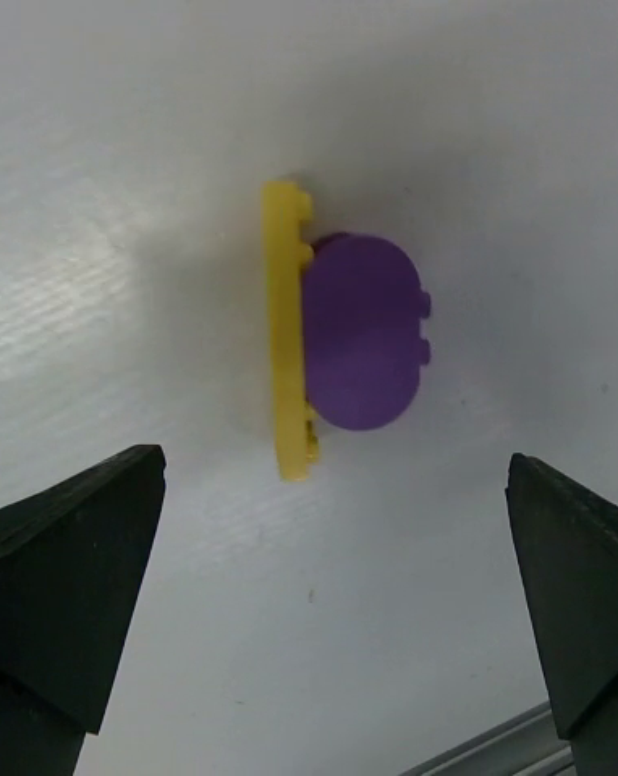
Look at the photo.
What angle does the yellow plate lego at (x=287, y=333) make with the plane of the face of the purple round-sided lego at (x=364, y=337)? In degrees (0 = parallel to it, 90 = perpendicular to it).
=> 1 degree
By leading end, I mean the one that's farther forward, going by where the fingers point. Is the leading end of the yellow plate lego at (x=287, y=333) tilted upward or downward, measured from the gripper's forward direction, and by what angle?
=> 56 degrees upward
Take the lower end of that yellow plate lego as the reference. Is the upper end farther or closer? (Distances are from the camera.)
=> closer
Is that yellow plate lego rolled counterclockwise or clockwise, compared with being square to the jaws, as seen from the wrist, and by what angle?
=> 1 degree counterclockwise
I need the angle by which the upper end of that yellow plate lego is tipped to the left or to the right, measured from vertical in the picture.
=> 2 degrees to the left
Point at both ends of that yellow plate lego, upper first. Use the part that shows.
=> (x=281, y=181) and (x=294, y=479)
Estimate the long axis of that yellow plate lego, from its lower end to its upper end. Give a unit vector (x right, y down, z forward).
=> [-0.03, -0.96, -0.27]
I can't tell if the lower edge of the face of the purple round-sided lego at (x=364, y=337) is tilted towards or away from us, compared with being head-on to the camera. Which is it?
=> away from us
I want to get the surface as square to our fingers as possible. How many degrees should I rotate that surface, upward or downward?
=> turn it 34 degrees downward
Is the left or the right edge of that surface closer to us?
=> the left edge
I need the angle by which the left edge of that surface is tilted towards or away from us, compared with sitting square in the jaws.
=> 10 degrees towards us
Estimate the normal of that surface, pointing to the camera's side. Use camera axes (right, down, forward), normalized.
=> [0.10, 0.27, -0.96]
